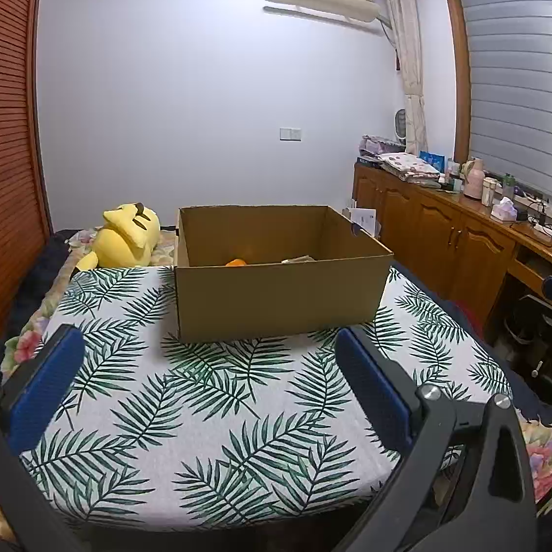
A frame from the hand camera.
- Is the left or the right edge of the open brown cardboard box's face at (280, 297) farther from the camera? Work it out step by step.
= Normal (right, down, forward): [0.27, 0.54, -0.80]
Result: The right edge.
